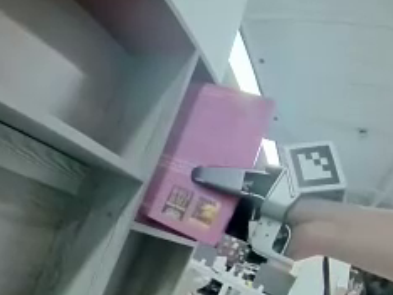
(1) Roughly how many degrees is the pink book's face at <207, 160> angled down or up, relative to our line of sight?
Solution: 21° up
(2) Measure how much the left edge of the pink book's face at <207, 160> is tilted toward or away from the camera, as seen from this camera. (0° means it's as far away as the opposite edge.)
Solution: 5° away from the camera
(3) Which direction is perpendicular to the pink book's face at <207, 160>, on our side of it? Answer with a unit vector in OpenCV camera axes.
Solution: x=-0.12, y=-0.41, z=-0.91
